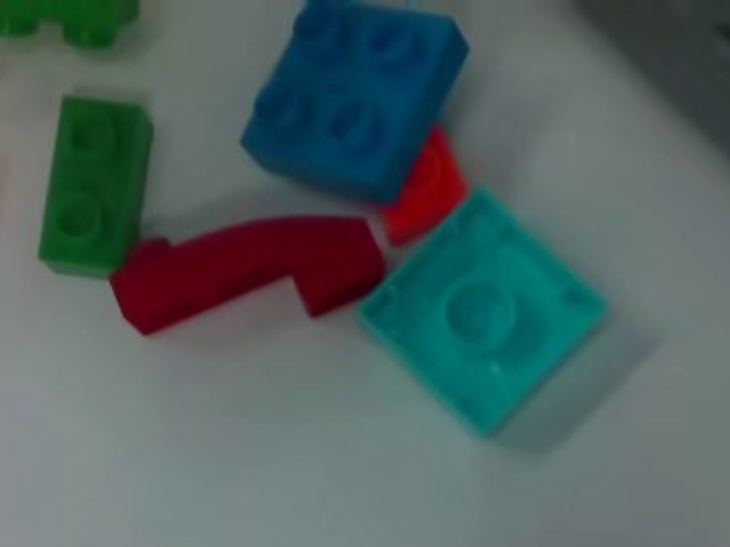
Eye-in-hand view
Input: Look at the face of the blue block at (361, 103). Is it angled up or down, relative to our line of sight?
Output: up
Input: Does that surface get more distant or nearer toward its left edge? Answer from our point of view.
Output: more distant
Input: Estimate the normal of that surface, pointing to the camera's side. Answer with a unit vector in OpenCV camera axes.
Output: x=-0.16, y=-0.31, z=-0.94
